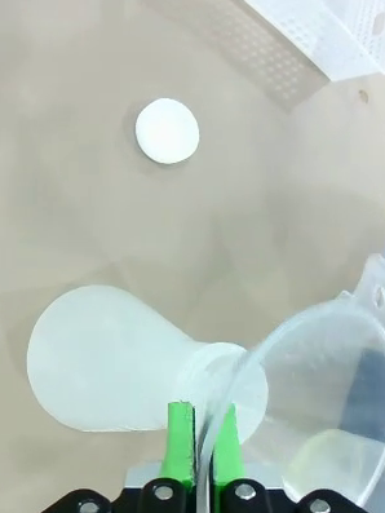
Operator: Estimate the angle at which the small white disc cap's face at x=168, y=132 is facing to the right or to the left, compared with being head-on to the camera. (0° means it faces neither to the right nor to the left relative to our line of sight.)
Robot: 31° to the right
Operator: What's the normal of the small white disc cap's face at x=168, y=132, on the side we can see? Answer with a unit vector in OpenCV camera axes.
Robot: x=0.53, y=-0.07, z=-0.84
